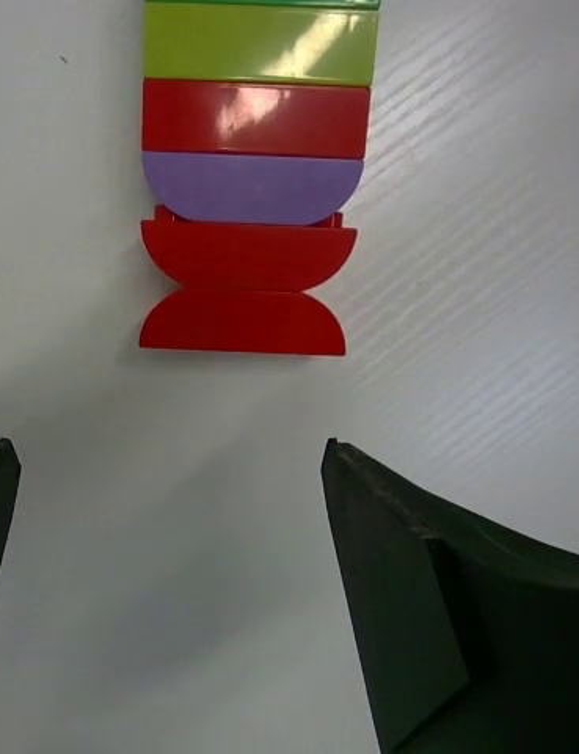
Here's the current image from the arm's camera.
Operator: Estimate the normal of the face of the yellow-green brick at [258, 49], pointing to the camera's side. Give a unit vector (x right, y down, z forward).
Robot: x=0.11, y=0.27, z=-0.96
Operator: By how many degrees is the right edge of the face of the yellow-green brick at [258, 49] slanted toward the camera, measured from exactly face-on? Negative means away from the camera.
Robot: -3
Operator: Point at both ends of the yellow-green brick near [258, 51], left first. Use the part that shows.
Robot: [144, 51] and [376, 51]
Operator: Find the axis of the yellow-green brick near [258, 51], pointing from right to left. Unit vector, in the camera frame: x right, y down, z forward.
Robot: x=-0.99, y=-0.01, z=-0.12
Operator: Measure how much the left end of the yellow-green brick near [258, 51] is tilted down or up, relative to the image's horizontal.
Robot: 0°
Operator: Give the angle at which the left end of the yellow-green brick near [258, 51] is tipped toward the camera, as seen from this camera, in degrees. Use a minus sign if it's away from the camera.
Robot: 3
